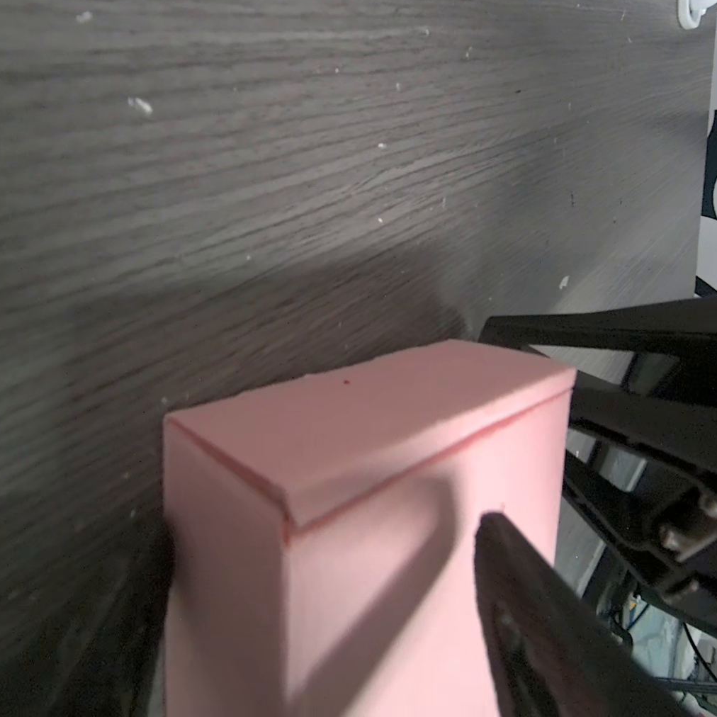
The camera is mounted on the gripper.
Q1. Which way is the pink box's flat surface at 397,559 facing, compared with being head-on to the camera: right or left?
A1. right

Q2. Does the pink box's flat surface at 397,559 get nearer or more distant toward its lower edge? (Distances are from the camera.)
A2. more distant

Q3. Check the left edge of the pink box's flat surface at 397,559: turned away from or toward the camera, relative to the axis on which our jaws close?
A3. toward the camera

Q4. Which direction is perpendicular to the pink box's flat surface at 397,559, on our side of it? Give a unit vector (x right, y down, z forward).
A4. x=0.72, y=0.22, z=-0.66

